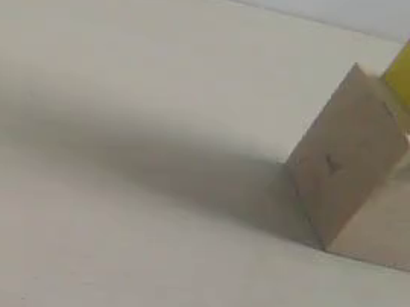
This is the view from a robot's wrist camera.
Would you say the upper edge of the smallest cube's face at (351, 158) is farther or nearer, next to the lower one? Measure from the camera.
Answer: farther
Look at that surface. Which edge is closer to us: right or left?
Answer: the right edge
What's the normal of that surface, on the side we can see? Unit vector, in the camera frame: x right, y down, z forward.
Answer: (-0.89, -0.19, -0.41)
